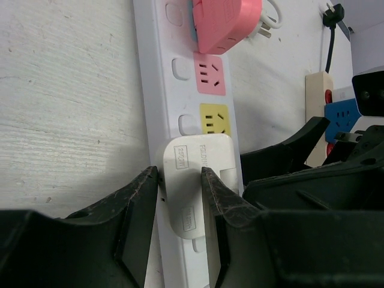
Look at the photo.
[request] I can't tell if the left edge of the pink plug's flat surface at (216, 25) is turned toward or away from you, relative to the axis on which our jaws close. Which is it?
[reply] away
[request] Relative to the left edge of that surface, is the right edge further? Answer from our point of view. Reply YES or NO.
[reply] NO
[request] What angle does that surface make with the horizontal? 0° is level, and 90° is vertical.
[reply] 82 degrees
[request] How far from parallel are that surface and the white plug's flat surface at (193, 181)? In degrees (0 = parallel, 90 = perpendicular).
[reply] 87 degrees
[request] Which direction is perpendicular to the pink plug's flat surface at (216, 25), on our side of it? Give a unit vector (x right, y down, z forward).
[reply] x=-0.77, y=0.32, z=-0.55
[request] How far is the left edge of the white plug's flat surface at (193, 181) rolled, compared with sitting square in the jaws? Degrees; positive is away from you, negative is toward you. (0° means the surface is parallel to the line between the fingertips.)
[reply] -30
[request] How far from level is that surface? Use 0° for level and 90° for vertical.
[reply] 11 degrees
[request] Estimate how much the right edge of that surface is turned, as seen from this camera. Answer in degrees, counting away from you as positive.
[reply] 31
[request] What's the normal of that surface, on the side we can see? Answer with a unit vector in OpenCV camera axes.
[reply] x=0.51, y=-0.08, z=-0.86
